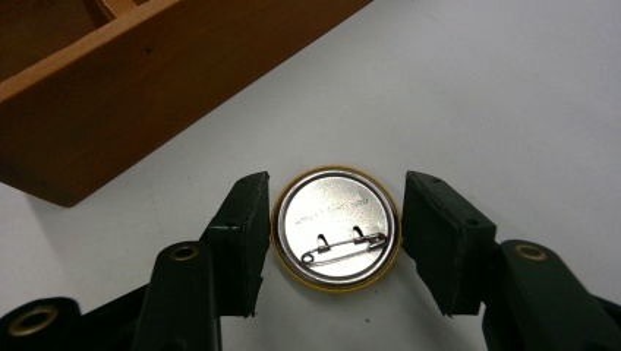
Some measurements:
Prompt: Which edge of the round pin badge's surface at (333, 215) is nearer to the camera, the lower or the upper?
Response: the lower edge

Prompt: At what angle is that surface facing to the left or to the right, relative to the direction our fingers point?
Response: to the left by 2 deg

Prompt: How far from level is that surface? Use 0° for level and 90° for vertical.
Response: 4 deg

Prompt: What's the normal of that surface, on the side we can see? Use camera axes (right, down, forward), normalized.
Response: x=-0.02, y=-0.37, z=-0.93

